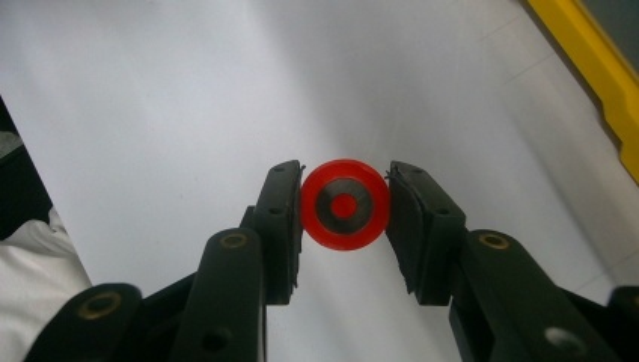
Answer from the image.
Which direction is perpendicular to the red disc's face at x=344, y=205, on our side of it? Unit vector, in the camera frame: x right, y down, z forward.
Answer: [-0.02, 0.16, -0.99]
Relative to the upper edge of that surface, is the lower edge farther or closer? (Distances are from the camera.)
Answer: Farther.
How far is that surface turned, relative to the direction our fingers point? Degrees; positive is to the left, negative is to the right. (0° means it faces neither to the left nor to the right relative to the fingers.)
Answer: 1
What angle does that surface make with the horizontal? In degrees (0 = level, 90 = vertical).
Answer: 16 degrees.
